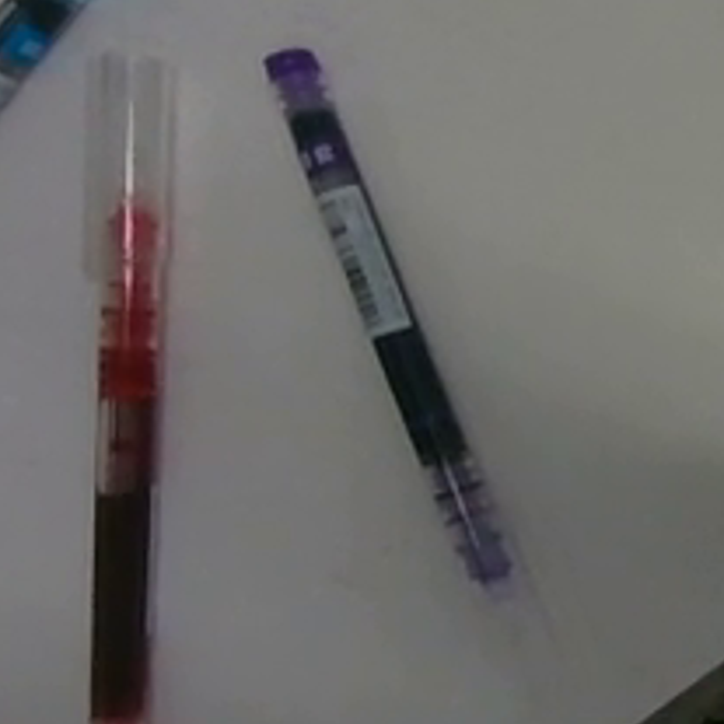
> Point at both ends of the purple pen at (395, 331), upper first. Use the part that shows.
(285, 51) and (497, 588)
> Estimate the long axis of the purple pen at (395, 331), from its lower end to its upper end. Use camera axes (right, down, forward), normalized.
(-0.33, -0.94, 0.11)
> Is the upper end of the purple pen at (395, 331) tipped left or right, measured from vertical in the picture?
left
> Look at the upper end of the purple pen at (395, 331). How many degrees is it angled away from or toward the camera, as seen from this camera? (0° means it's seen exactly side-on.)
7° away from the camera
